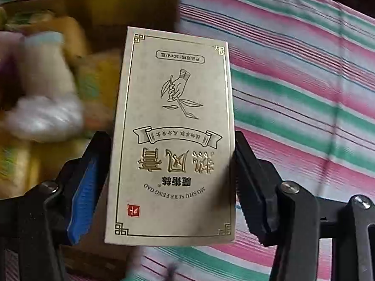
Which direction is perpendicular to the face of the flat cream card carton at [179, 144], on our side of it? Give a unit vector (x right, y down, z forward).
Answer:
[0.24, -0.19, -0.95]
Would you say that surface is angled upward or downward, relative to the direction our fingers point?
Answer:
Up.
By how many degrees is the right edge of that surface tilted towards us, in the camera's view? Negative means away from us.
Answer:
-12
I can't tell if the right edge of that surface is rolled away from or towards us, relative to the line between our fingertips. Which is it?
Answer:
Away.
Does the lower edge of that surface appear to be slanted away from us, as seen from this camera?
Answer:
No.
